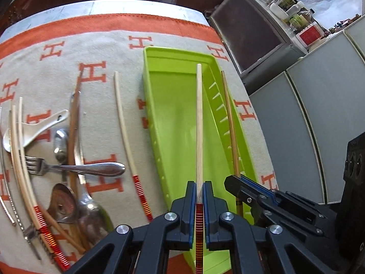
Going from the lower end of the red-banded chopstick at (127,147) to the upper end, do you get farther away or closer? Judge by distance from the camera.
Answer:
farther away
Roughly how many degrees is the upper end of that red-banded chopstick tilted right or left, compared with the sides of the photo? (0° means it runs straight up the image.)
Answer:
left by 13 degrees
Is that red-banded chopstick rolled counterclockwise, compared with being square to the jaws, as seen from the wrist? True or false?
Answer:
true
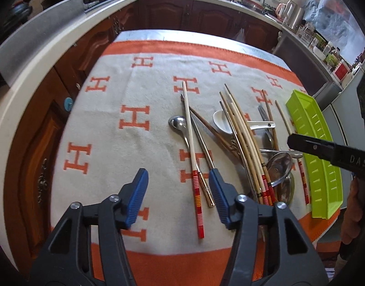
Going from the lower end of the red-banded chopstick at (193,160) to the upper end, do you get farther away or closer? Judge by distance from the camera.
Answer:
farther away
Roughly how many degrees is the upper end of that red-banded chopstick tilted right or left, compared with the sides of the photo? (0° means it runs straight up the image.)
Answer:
left by 6 degrees
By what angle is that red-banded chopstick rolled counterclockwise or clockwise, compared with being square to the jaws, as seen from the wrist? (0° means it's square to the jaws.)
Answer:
counterclockwise by 6 degrees
